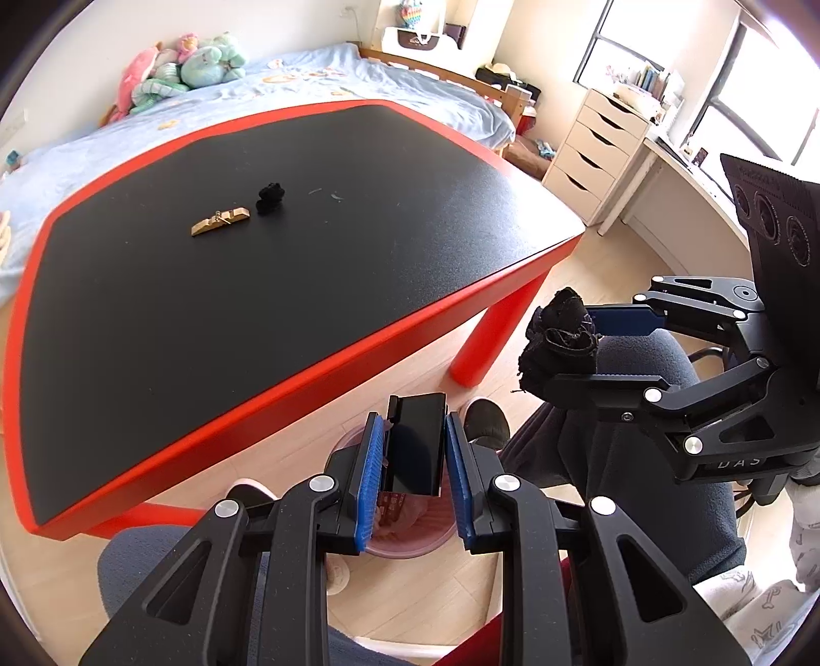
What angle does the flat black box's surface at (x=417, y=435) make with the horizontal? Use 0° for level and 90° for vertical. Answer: 40°
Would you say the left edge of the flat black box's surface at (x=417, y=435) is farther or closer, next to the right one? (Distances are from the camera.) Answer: farther
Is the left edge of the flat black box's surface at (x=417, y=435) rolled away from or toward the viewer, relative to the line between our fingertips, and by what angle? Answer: 30° away from the viewer
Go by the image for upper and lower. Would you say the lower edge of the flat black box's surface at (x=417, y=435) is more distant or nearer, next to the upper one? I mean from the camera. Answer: nearer
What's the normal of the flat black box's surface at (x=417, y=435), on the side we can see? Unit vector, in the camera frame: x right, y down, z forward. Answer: (-0.49, -0.48, -0.73)
